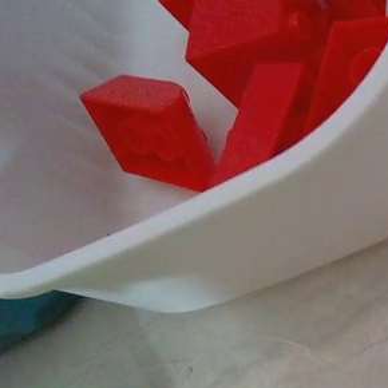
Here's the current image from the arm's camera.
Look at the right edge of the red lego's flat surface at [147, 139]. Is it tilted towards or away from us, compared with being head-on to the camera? towards
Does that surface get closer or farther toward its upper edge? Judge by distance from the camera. closer
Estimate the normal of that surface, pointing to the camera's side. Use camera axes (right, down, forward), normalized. x=-0.60, y=0.61, z=-0.51
